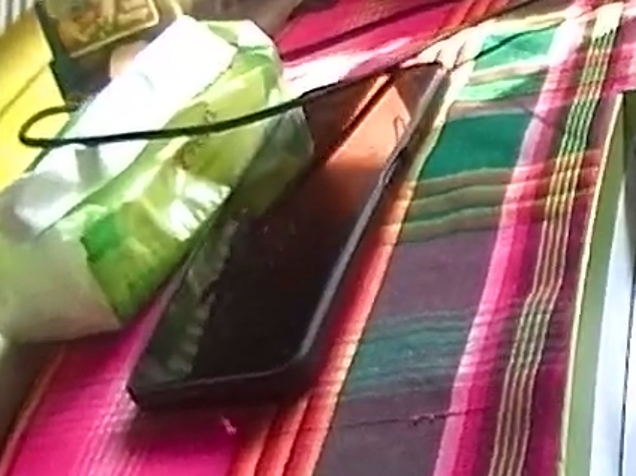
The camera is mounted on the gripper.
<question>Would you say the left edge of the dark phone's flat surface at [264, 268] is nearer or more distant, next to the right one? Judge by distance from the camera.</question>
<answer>More distant</answer>
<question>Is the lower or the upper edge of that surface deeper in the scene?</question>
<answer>Upper</answer>
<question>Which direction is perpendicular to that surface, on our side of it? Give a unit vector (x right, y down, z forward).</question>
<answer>(-0.42, -0.77, -0.49)</answer>
